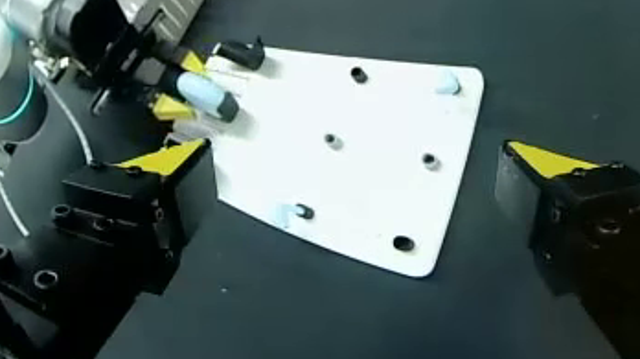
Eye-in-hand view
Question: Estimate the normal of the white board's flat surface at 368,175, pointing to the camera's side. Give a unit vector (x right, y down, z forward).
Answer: (-0.46, -0.28, -0.84)

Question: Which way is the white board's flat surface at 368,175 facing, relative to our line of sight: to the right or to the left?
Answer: left

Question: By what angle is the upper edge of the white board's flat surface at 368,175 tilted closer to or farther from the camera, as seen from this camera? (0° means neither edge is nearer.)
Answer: farther by 18°

